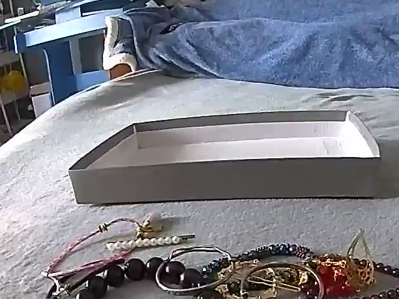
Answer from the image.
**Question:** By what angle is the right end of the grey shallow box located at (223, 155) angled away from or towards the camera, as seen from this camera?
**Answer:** towards by 4 degrees

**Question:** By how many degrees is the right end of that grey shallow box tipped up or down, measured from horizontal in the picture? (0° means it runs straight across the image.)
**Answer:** up by 4 degrees

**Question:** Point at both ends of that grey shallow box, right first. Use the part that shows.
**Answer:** (379, 148) and (69, 171)

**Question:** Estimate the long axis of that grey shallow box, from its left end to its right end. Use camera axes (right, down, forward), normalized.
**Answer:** [0.99, -0.08, -0.12]

